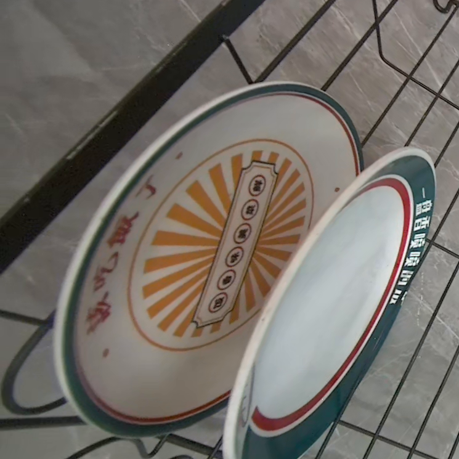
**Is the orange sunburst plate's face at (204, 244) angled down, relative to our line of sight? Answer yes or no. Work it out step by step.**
Normal (right, down, forward): [0.73, 0.38, -0.57]
Result: yes

